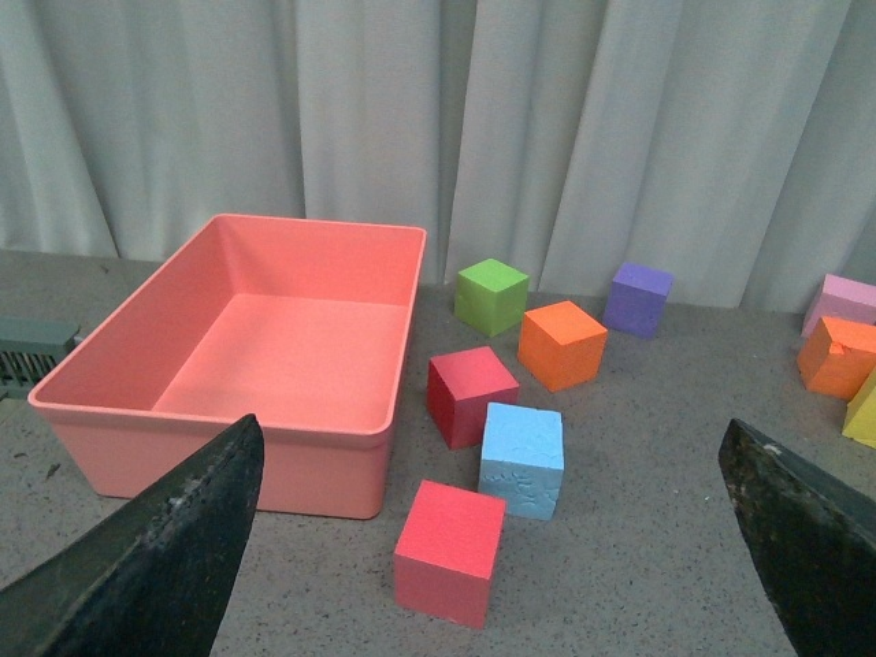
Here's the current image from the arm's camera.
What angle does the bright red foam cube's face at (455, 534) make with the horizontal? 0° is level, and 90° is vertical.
1 deg
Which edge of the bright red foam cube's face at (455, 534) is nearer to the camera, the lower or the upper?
lower
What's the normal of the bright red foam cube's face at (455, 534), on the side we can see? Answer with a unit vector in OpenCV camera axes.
x=0.05, y=-0.83, z=-0.56
